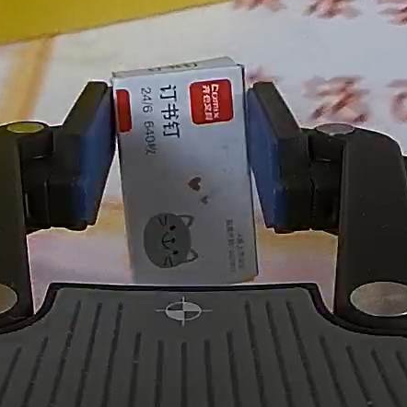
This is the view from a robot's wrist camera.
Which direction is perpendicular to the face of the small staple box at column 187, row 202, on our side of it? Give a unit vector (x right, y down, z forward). [0.09, 0.44, -0.89]
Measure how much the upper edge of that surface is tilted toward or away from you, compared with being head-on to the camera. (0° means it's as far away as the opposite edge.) 26° toward me
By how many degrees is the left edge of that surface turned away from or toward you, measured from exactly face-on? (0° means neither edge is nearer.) 4° toward me
